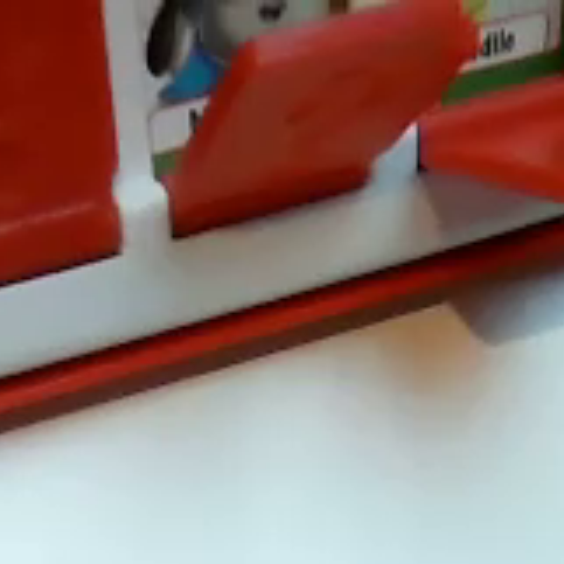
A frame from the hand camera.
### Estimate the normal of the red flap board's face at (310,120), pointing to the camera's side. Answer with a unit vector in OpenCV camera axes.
x=0.28, y=0.90, z=-0.33

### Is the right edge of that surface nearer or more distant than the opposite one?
More distant

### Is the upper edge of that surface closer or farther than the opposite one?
Closer

